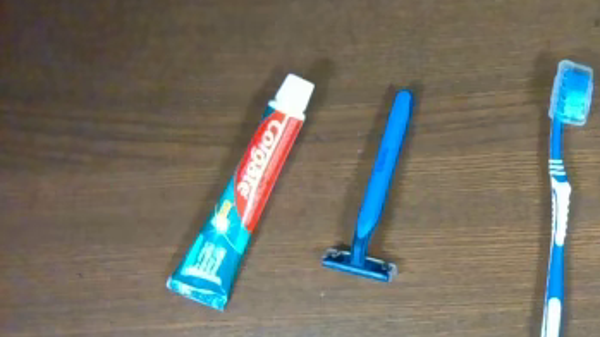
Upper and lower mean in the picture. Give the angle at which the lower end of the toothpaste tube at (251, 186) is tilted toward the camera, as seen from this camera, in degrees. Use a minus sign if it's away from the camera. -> -10
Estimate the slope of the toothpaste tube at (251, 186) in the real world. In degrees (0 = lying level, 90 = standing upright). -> 3 degrees
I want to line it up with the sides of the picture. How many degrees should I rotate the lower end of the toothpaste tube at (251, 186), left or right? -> Turn it 26 degrees right
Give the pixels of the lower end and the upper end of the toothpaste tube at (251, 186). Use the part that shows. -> (193, 302) and (304, 79)
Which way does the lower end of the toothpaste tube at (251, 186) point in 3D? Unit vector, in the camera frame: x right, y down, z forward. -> [-0.41, 0.90, 0.11]
